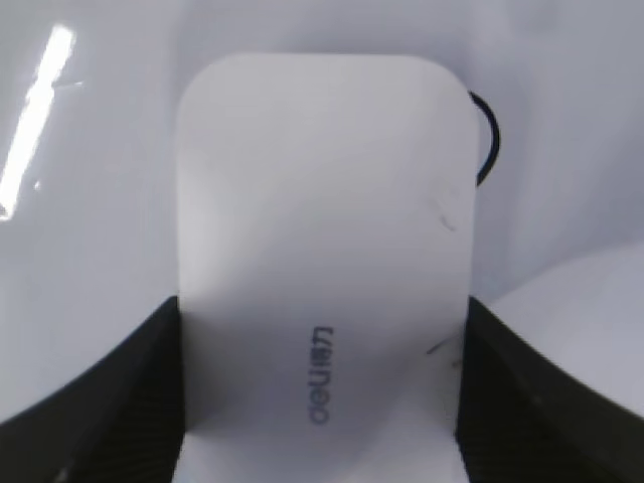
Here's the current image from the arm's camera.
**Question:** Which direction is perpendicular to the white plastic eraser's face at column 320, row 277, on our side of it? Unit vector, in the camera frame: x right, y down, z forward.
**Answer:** [0.00, 0.19, -0.98]

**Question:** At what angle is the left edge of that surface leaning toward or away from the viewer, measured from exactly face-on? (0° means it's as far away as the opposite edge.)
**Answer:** 0 degrees.

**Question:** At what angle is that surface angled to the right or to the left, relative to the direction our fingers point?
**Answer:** 2 degrees to the left.

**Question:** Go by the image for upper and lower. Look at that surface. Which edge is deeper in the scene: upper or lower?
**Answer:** The lower edge.

